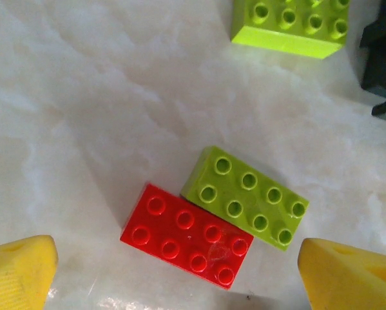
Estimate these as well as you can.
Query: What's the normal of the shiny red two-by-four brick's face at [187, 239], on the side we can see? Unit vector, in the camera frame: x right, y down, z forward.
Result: x=0.22, y=-0.04, z=-0.97
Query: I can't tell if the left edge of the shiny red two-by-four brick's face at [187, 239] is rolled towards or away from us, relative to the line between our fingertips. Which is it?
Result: Towards.
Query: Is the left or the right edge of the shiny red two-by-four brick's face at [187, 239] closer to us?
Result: Left.
